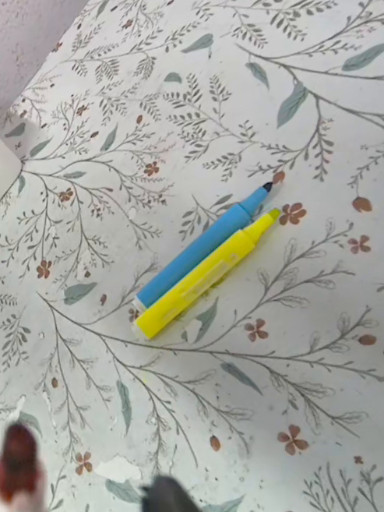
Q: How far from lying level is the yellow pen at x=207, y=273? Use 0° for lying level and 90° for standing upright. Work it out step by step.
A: Ends: left x=140, y=332; right x=278, y=210
Axis, right to left (right, down, forward): [-0.75, 0.66, -0.04]
Up: [-0.40, -0.47, -0.79]
Result: 1 degree
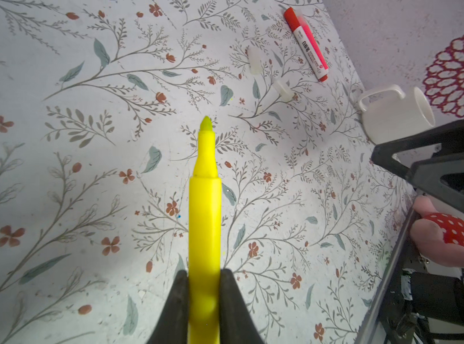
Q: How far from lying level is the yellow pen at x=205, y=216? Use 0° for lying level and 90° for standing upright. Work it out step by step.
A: Ends: lower x=203, y=343; upper x=205, y=116
Axis, upper to lower (right, down, forward): [0.01, 1.00, -0.08]
Up: [0.57, -0.24, -0.79]
Result: 10 degrees
